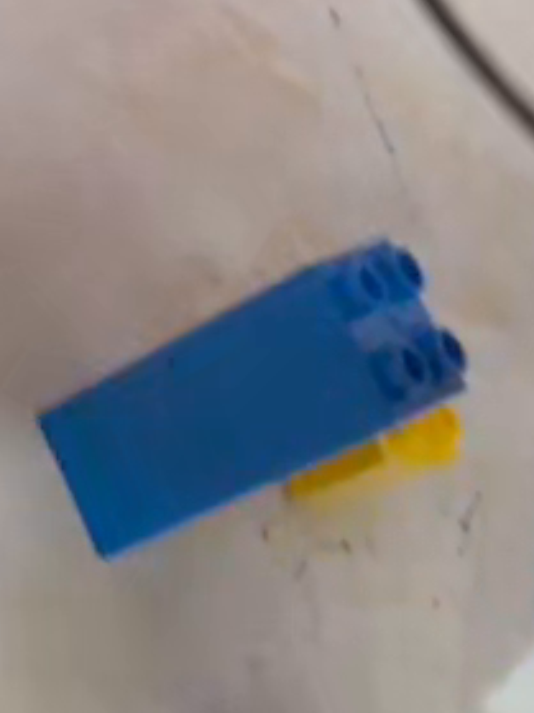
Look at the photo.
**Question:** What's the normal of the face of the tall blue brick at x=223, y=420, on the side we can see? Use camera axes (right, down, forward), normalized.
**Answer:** (-0.43, 0.26, -0.86)

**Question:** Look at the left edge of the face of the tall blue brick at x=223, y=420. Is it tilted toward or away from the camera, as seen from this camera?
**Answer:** away from the camera

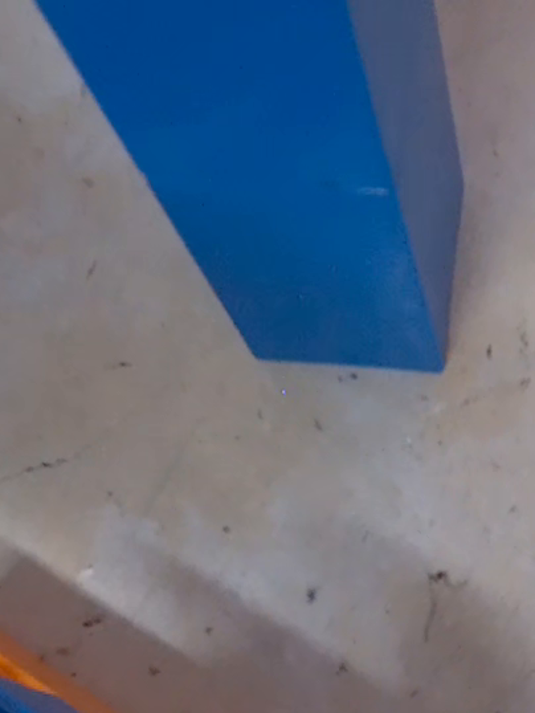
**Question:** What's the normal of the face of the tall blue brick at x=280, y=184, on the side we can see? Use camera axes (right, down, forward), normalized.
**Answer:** (-0.19, 0.85, -0.49)

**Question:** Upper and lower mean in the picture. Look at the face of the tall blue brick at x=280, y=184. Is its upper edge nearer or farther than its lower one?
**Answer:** nearer

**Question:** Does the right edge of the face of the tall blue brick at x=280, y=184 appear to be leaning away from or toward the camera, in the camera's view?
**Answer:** toward the camera

